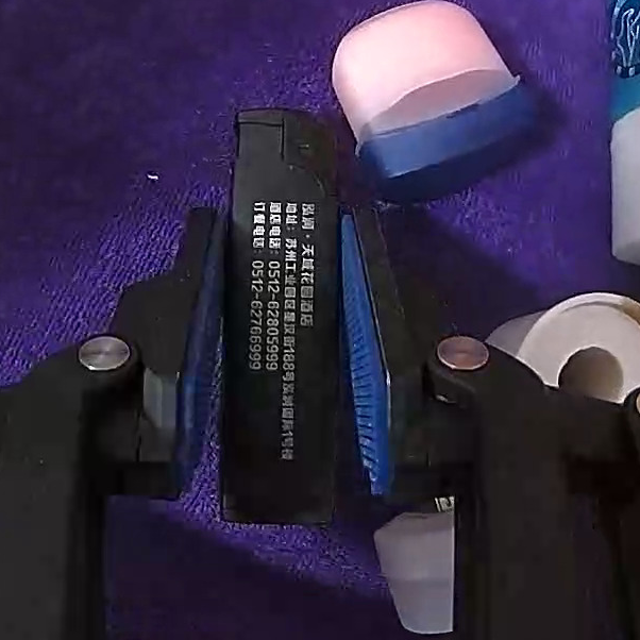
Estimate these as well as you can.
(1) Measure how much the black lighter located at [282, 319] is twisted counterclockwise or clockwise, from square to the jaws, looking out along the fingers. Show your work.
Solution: Ends: upper [283, 109]; lower [282, 527]
Axis, lower to upper (right, down, forward): (-0.01, -1.00, 0.03)
Fingers: (-0.05, -0.61, 0.79)
Result: 0°
